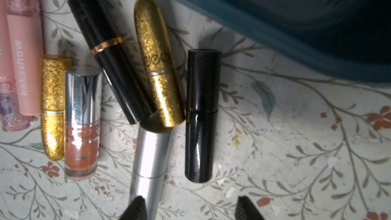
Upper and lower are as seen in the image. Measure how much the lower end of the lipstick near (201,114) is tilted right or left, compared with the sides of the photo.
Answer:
1° left
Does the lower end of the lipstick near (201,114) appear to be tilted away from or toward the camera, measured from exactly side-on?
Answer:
Away from the camera
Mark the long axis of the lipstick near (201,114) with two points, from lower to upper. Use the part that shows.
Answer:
(200,182) and (202,49)
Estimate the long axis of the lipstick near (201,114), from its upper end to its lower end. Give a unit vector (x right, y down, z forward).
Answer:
(-0.01, 0.94, 0.33)
